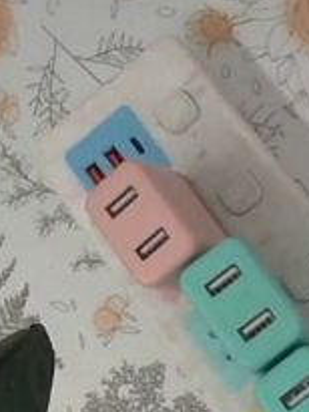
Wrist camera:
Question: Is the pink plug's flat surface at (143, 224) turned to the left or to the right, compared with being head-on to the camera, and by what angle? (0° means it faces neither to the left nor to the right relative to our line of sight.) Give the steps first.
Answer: Normal (right, down, forward): [-0.40, -0.12, -0.91]
Result: to the left by 24°

